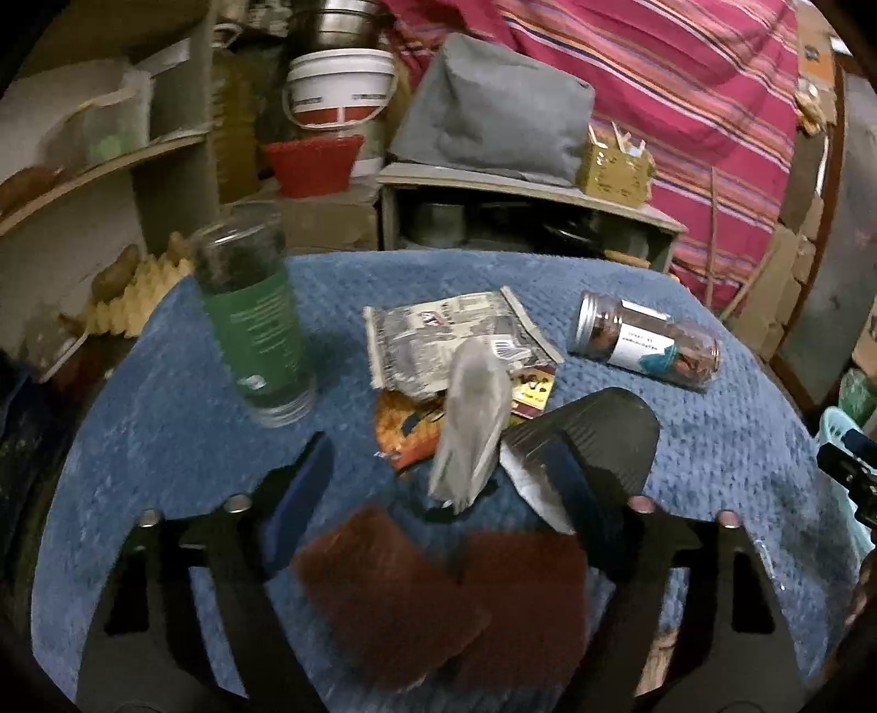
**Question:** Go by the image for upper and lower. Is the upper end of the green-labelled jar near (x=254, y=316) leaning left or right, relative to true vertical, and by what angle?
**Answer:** 1 deg left.

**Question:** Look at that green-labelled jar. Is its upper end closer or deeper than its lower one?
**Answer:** Closer.

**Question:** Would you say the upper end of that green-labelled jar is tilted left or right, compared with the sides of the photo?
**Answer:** Left.

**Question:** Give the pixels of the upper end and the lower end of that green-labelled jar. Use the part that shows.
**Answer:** (x=229, y=206) and (x=292, y=422)

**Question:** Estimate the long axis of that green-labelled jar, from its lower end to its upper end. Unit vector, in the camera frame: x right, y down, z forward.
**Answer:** x=-0.02, y=-0.82, z=-0.58

